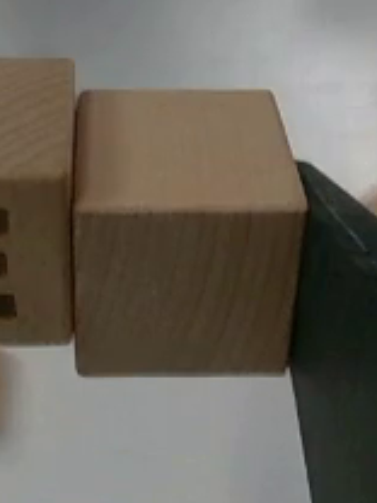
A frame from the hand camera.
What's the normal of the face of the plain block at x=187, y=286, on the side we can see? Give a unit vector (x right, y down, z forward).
(0.11, 0.59, -0.80)
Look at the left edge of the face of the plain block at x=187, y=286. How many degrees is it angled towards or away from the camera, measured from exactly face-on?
towards by 8 degrees
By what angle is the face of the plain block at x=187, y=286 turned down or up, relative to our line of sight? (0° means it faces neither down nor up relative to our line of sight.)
down by 38 degrees
